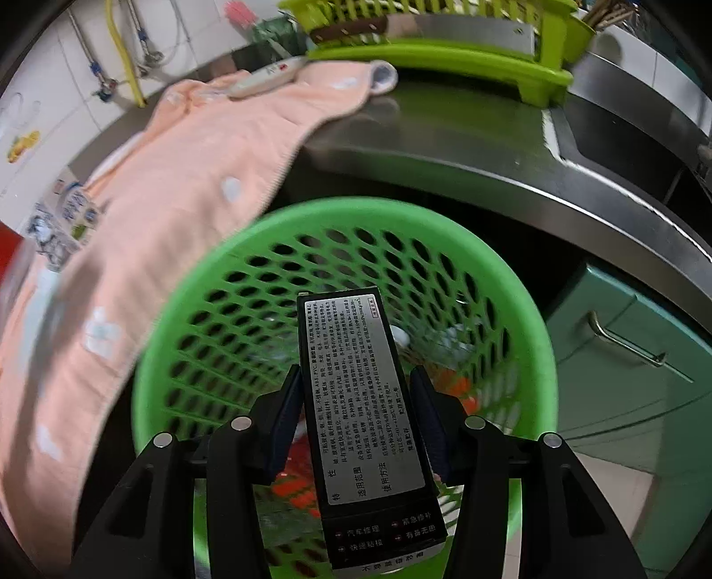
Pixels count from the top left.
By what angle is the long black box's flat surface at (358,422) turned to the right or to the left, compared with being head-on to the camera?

to the right by 3°

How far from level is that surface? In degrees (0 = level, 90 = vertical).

19°

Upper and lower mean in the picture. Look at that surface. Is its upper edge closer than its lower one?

no

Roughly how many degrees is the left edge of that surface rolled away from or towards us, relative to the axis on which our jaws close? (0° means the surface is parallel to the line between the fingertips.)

towards us by 2°

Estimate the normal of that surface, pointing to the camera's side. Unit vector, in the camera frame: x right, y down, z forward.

x=0.04, y=-0.75, z=-0.66

